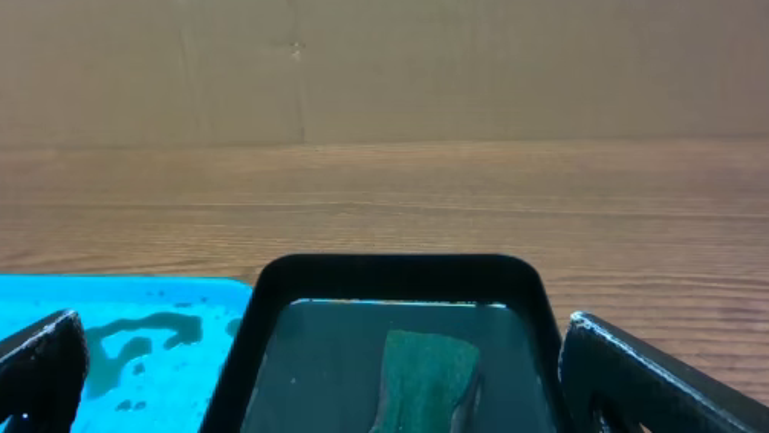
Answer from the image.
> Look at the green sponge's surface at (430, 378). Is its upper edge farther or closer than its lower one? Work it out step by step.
Normal (right, down, forward): [-0.05, -0.84, -0.53]
Result: Farther
